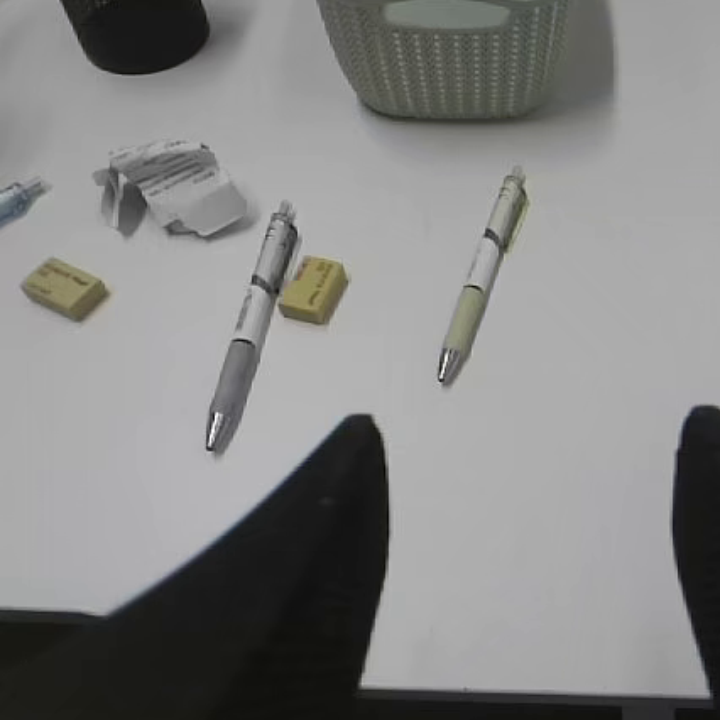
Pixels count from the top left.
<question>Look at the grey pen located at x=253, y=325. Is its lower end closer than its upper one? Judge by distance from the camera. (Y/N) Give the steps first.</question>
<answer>Ends: lower x=214, y=451; upper x=290, y=204
Axis, upper to lower (right, down, forward): [-0.16, 0.84, -0.52]
Result: Y</answer>
